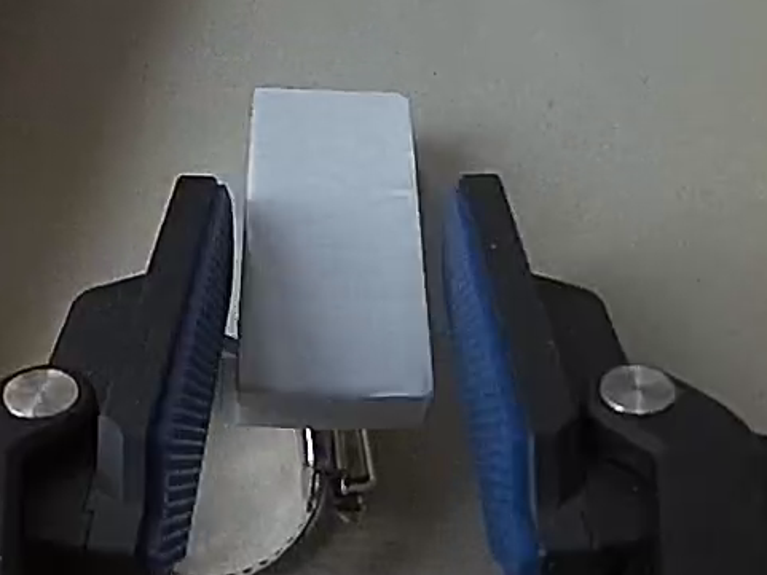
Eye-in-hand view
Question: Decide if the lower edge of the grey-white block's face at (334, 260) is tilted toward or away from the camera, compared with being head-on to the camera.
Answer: toward the camera

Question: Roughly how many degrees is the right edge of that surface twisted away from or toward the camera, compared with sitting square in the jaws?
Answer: away from the camera by 2 degrees

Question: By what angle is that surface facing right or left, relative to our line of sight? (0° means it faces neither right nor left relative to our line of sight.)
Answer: right by 3 degrees

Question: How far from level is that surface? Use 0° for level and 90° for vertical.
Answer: 14 degrees

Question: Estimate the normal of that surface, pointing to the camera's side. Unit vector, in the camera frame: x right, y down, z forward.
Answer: (0.09, -0.47, -0.88)

